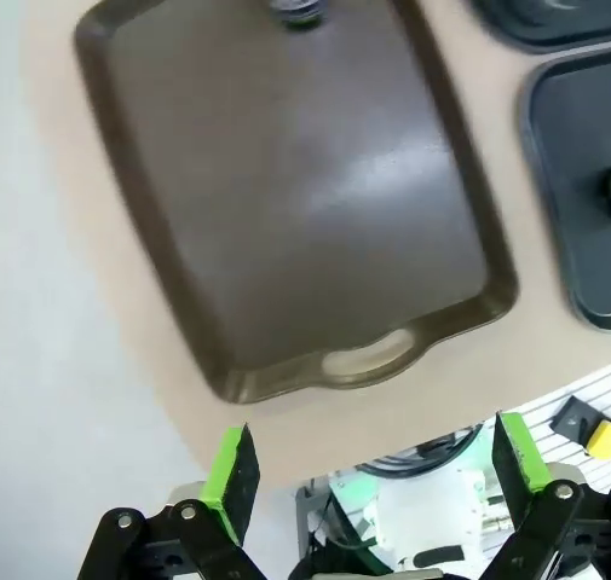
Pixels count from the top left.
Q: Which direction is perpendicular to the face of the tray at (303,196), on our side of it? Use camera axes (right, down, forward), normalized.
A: x=-0.09, y=0.27, z=-0.96
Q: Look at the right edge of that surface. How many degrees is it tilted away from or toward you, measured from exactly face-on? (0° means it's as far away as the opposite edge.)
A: 5 deg toward me.
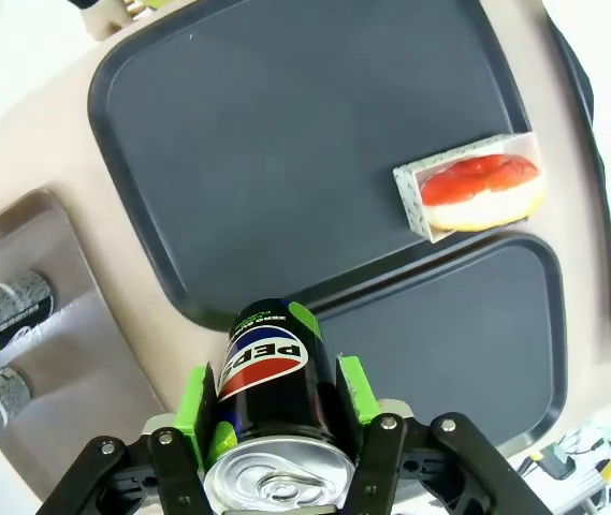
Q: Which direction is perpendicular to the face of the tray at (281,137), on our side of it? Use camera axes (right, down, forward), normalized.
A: x=0.02, y=0.25, z=-0.97
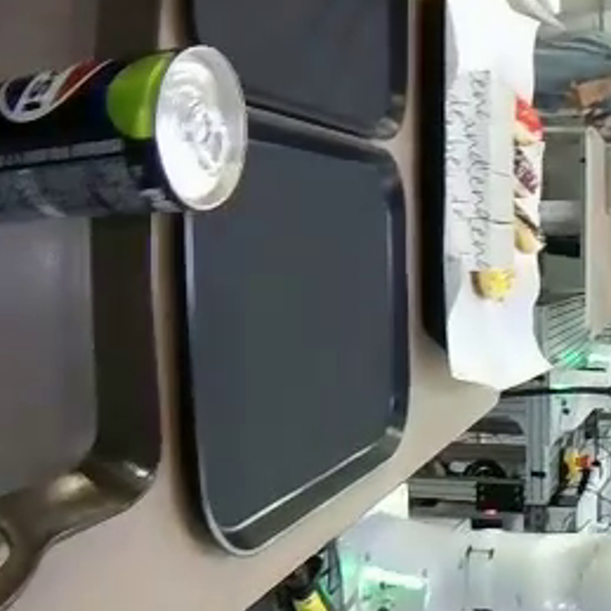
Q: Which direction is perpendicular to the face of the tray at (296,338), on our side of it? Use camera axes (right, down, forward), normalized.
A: x=0.89, y=-0.01, z=-0.45
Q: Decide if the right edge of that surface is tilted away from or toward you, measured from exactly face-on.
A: Away from me.
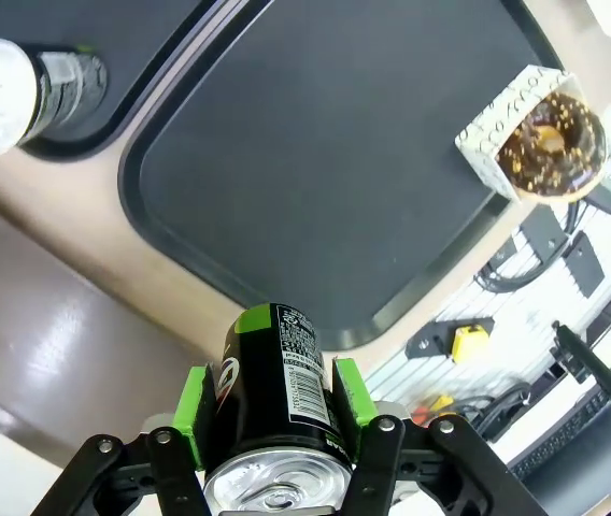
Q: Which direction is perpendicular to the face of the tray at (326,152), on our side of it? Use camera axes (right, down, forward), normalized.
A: x=0.17, y=0.46, z=-0.87
